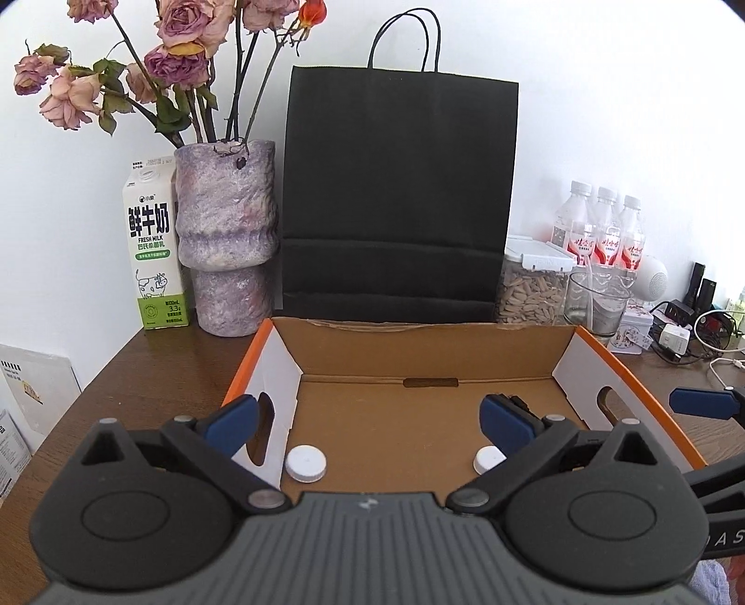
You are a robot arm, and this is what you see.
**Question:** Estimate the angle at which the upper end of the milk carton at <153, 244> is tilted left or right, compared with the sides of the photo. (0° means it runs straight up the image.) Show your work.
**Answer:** Ends: upper <148, 158>; lower <166, 329>
Result: Left by 6 degrees

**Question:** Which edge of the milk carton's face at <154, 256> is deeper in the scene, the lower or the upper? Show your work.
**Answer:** Normal (right, down, forward): x=0.31, y=0.37, z=-0.88
Result: Lower

